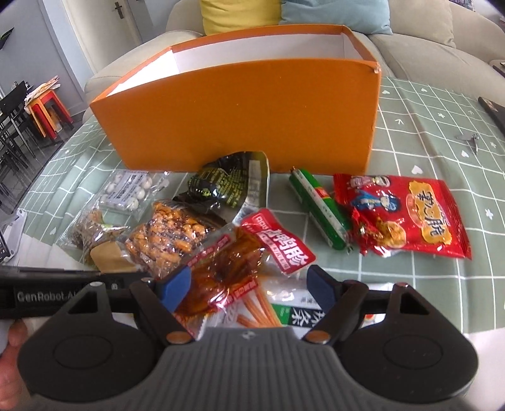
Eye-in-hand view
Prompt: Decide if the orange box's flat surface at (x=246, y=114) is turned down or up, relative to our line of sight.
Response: down

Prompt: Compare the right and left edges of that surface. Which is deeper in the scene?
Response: left

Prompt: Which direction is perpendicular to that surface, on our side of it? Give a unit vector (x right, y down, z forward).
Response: x=-0.21, y=0.78, z=-0.59

